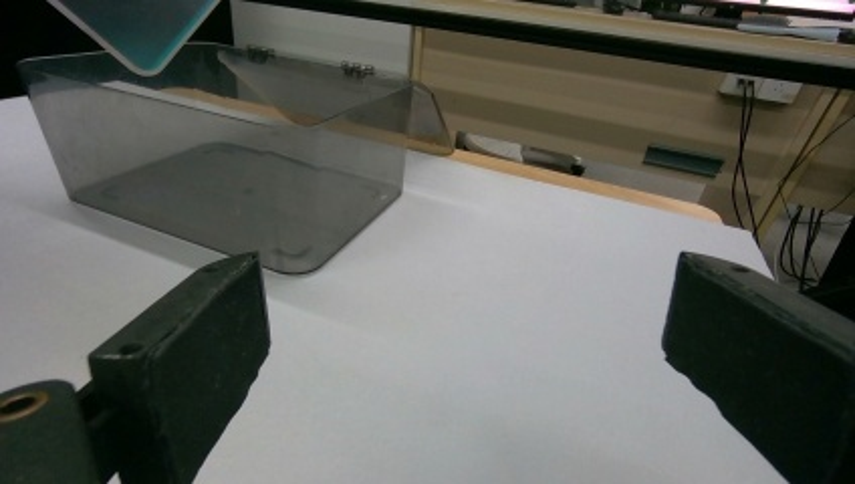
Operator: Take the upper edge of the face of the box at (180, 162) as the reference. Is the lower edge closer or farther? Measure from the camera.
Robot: Farther.
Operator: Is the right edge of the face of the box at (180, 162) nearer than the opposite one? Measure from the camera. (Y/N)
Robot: Y
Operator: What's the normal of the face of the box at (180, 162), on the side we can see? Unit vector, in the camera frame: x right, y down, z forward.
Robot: x=-0.36, y=0.47, z=-0.81
